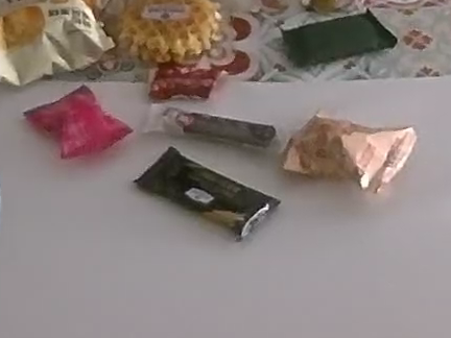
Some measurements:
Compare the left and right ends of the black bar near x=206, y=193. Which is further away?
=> Left.
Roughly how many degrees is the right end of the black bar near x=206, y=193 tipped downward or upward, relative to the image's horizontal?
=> Down by 26°.
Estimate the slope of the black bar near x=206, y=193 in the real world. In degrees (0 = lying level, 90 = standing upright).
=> 5°.
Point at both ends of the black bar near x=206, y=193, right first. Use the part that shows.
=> x=270, y=223 and x=143, y=162
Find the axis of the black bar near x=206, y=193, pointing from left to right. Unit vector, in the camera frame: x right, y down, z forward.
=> x=0.79, y=0.36, z=-0.49
